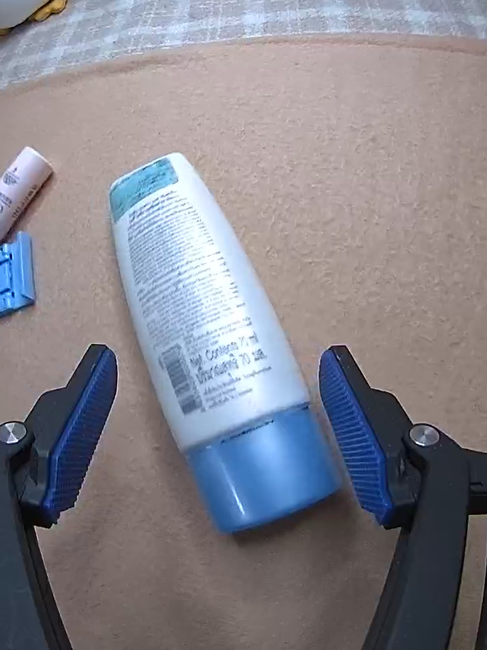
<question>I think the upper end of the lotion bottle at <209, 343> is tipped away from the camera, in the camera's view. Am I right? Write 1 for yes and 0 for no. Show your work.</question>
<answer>Ends: upper <146, 163>; lower <278, 518>
Axis, lower to upper (right, down, forward): x=-0.36, y=-0.89, z=0.27
Result: 1</answer>
